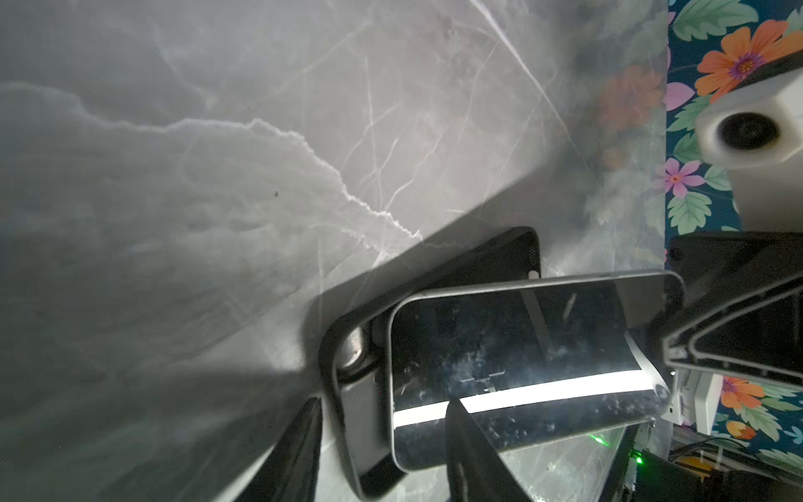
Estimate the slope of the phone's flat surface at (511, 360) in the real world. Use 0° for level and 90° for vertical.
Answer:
26°.
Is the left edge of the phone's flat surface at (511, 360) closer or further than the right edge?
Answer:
Closer.
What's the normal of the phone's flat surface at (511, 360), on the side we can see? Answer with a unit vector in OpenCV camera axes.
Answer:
(0.25, 0.00, -0.97)
